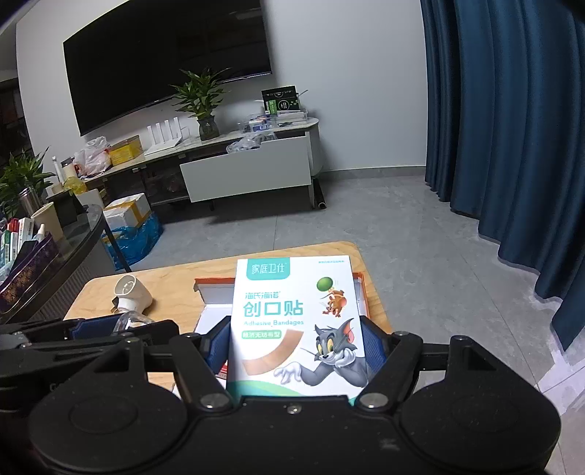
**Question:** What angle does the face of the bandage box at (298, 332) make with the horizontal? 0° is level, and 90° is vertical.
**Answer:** 16 degrees

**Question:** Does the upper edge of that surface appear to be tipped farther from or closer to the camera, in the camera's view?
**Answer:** farther from the camera

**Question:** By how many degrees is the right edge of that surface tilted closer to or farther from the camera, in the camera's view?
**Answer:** 1 degree closer to the camera

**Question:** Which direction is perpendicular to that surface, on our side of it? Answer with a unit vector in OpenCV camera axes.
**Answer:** (-0.03, -0.67, -0.75)

